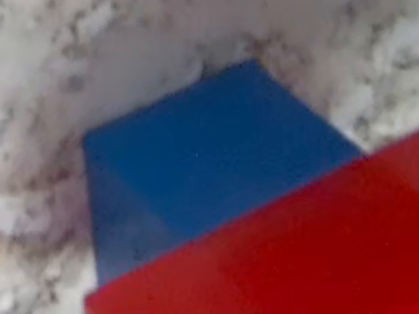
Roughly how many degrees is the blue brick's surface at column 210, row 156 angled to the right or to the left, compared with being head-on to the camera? To the right by 4 deg.
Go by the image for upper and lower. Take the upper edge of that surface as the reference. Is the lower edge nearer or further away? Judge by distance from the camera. Nearer.
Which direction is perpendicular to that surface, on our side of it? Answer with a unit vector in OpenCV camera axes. x=0.05, y=-0.68, z=-0.73
